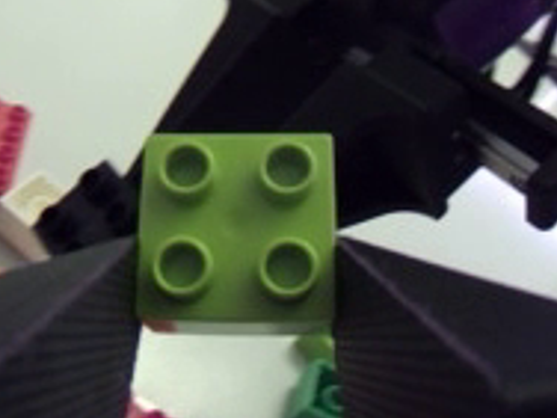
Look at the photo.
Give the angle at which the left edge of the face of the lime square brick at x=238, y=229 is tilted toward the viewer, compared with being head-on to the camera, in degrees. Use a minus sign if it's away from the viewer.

1

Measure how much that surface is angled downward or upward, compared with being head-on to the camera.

14° up.

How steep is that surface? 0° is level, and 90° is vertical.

39°.

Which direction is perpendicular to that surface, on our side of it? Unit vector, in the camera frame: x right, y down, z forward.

[0.07, -0.27, -0.96]

